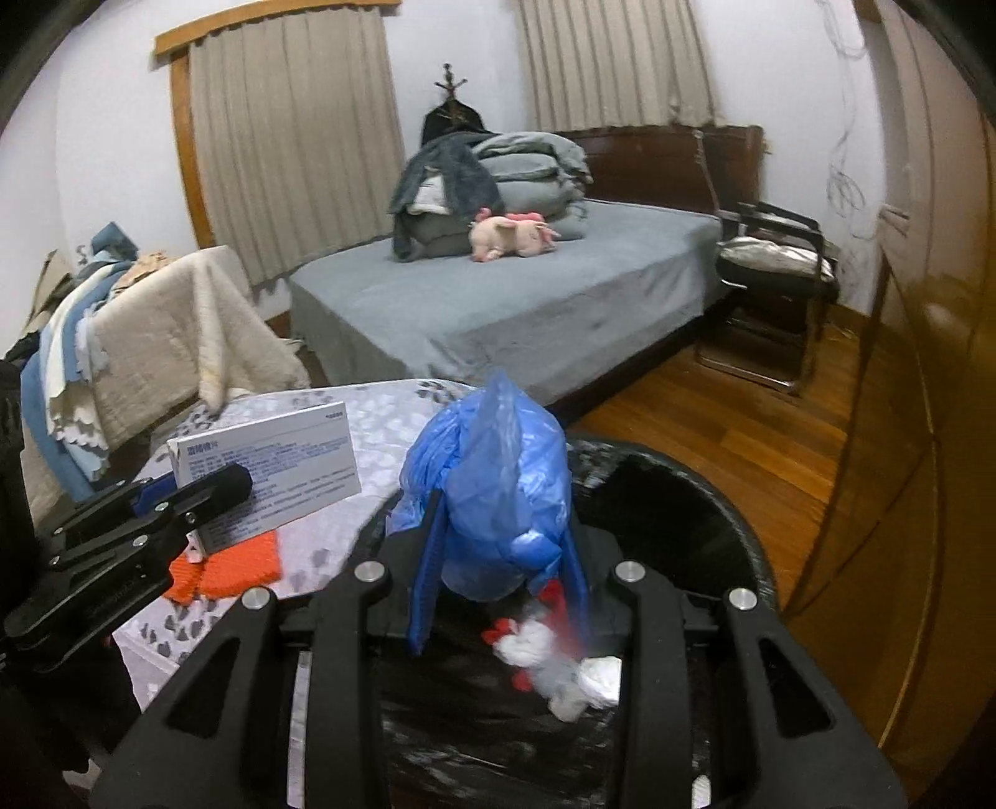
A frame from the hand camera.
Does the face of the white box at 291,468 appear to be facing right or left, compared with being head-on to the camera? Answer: right
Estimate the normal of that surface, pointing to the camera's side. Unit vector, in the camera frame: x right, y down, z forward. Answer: [0.83, -0.06, -0.56]
